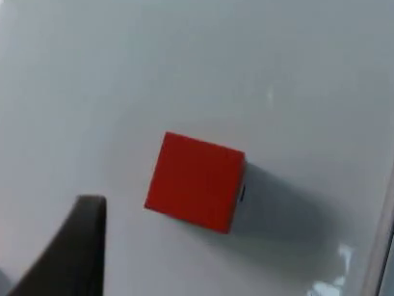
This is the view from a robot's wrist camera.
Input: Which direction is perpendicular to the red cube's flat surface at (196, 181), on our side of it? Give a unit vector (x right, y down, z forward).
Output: [-0.12, -0.17, -0.98]
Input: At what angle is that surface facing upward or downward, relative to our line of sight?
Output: upward by 7 degrees
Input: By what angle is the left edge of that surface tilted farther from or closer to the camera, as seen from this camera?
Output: farther from the camera by 7 degrees
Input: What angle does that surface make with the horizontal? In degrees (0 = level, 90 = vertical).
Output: 2 degrees
